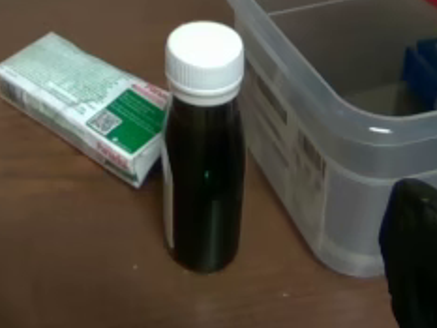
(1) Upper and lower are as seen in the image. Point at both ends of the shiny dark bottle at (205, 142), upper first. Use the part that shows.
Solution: (209, 23) and (201, 272)
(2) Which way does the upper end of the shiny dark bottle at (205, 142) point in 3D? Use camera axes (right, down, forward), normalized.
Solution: x=0.05, y=-0.78, z=-0.63
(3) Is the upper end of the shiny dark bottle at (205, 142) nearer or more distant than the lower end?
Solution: Nearer
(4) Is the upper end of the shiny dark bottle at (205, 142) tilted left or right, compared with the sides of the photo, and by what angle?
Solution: Right by 2 deg
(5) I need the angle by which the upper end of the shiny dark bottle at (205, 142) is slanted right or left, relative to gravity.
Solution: Right by 1 deg
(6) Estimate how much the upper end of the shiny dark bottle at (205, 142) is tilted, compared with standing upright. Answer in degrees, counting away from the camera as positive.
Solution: 7
